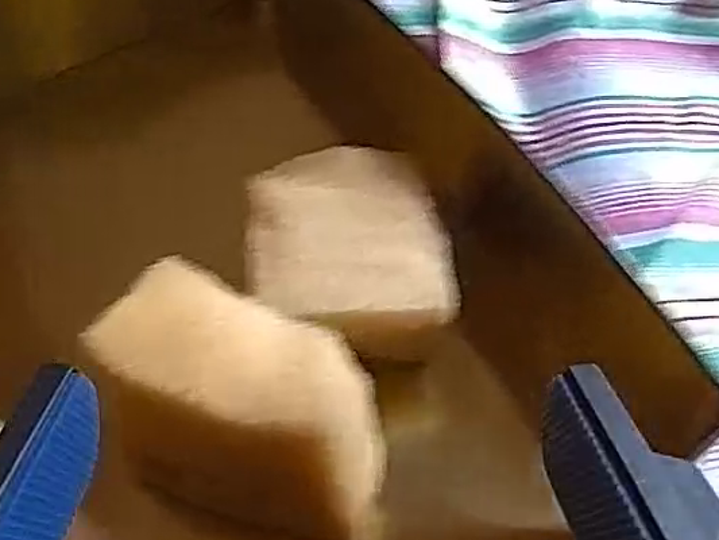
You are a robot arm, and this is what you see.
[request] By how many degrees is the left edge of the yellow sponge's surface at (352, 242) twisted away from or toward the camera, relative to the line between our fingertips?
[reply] 4 degrees away from the camera
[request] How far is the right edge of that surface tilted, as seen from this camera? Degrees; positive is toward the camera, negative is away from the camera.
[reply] 2
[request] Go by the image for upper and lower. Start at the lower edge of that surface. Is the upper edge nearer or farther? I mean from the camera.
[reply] Farther
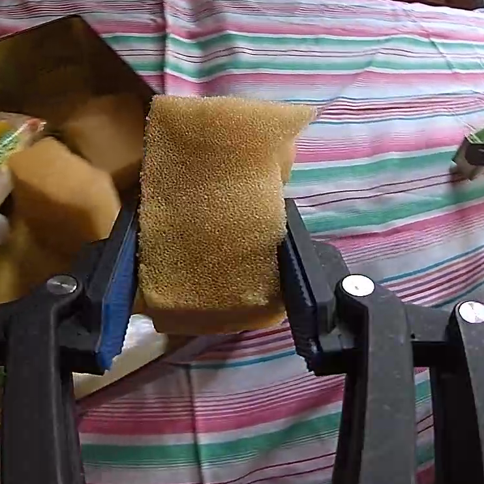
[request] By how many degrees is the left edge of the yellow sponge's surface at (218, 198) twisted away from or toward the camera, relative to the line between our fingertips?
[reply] 0 degrees
